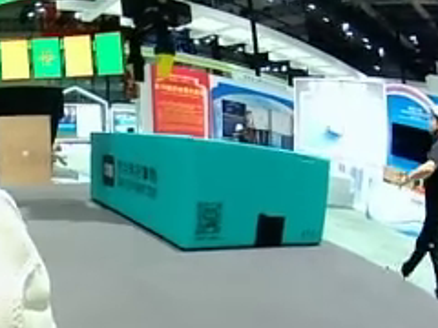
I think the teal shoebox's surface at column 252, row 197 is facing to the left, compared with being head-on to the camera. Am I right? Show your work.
Normal (right, down, forward): x=0.61, y=0.12, z=-0.78
Result: nope

